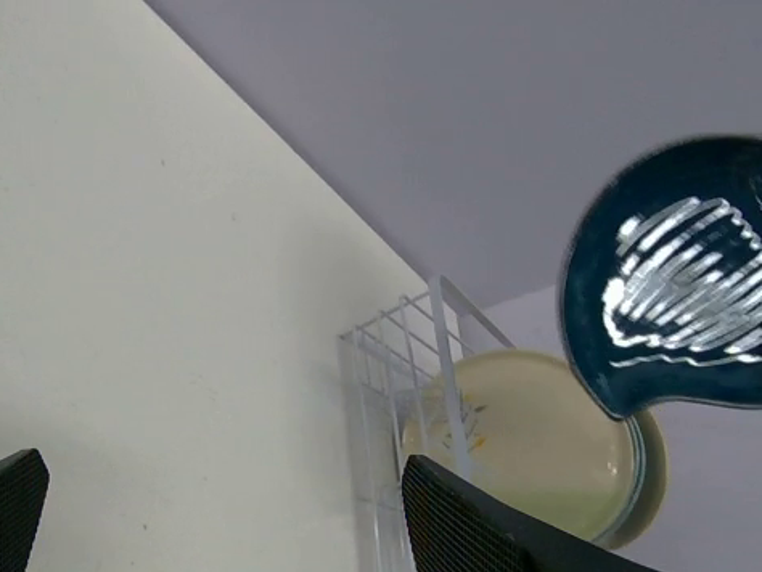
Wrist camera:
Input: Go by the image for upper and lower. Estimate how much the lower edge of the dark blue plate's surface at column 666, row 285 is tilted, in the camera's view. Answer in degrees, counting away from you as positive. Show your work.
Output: Normal (right, down, forward): x=-0.25, y=-0.09, z=-0.96
Result: -5
